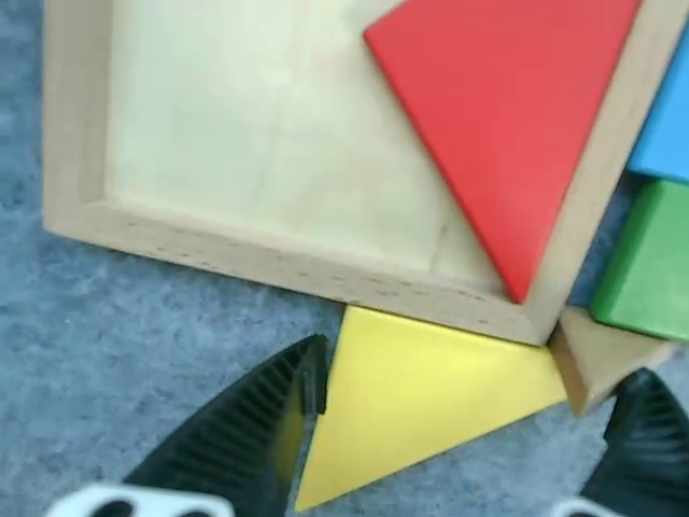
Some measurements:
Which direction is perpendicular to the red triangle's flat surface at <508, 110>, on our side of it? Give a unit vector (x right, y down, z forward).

(-0.05, 0.34, -0.94)

